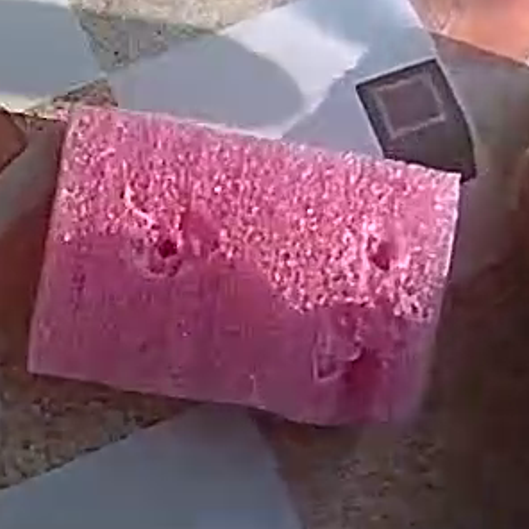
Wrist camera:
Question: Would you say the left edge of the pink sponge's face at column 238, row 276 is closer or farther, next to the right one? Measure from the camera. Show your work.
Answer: Normal (right, down, forward): x=0.17, y=0.02, z=-0.98
Result: Closer.

